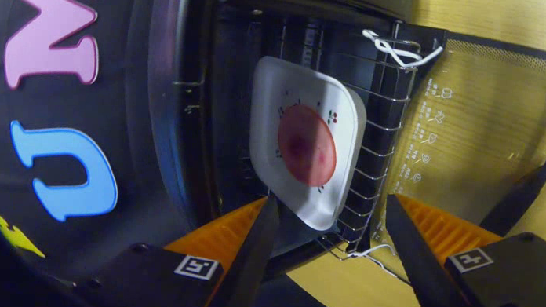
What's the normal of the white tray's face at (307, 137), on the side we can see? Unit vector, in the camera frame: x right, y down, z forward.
x=-0.83, y=0.22, z=-0.51
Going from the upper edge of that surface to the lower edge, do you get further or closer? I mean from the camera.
Further.
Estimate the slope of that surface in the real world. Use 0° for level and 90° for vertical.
1°.
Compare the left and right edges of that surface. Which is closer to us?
The right edge.
